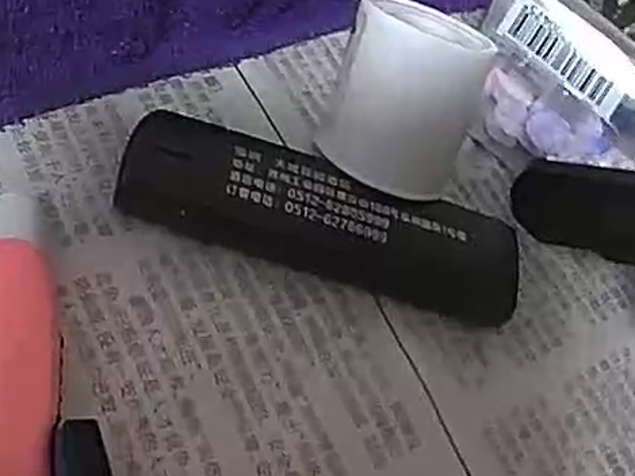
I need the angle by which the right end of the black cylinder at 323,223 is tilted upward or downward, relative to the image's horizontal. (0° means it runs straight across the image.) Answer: Downward by 19 degrees
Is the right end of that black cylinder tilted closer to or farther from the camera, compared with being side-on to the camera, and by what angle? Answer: Farther from the camera by 13 degrees
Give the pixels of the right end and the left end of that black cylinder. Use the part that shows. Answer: 521,294 and 122,156
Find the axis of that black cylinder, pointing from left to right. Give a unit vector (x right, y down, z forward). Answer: [0.93, 0.31, 0.21]
